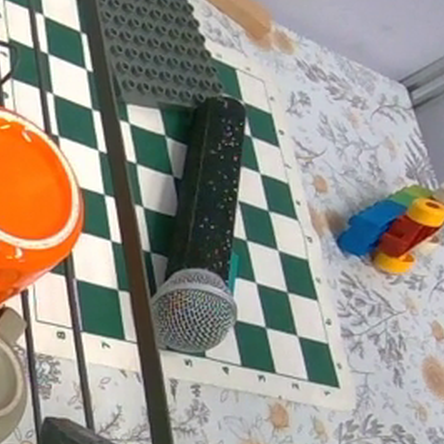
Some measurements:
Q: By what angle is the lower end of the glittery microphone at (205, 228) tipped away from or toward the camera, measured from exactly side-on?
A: 50 degrees toward the camera
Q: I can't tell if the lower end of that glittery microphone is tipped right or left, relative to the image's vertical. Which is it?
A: Left
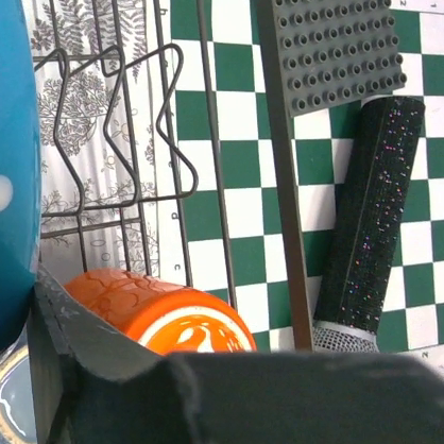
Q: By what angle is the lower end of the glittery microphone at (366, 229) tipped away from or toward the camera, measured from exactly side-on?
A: 17 degrees toward the camera
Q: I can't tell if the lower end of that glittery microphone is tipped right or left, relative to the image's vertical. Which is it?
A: Left
